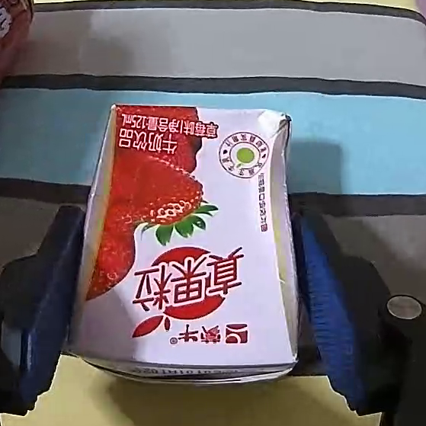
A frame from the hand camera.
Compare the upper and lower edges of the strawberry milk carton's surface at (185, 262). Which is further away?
Upper.
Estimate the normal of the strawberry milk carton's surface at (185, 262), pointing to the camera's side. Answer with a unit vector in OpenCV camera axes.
[-0.03, -0.49, -0.87]
